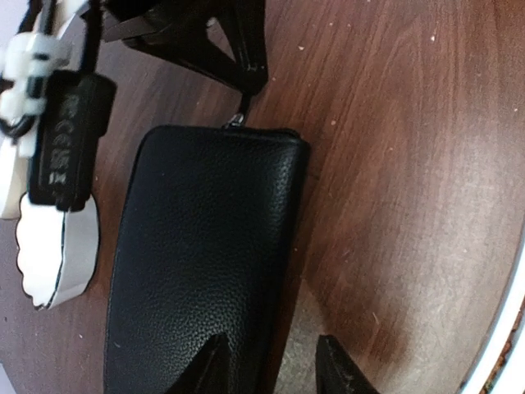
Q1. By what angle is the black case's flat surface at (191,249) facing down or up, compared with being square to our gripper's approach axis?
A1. 34 deg up

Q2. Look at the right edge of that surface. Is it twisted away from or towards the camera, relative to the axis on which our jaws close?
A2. Towards

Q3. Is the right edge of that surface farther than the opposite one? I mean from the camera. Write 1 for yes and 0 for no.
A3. 0

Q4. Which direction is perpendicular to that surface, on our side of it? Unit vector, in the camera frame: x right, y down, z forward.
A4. x=-0.28, y=-0.20, z=-0.94

